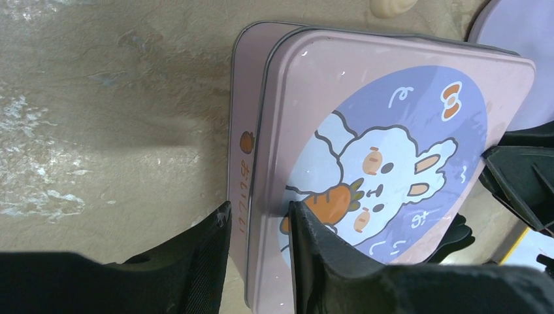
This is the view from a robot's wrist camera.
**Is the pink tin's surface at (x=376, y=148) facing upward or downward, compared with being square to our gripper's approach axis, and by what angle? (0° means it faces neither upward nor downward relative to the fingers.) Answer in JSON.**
{"direction": "up", "degrees": 16}

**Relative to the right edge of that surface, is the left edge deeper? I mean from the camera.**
No

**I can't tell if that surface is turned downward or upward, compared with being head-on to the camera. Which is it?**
Down

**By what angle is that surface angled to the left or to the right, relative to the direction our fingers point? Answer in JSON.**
{"direction": "right", "degrees": 26}

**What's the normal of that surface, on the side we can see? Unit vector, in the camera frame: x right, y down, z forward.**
x=0.41, y=0.47, z=-0.78

